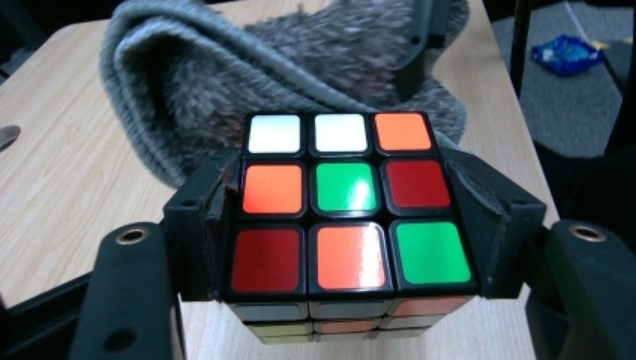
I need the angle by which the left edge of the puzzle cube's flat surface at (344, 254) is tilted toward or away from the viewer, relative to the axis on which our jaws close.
1° away from the viewer

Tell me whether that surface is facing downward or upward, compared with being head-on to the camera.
upward

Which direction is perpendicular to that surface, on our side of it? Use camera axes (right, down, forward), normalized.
(-0.02, -0.57, -0.82)

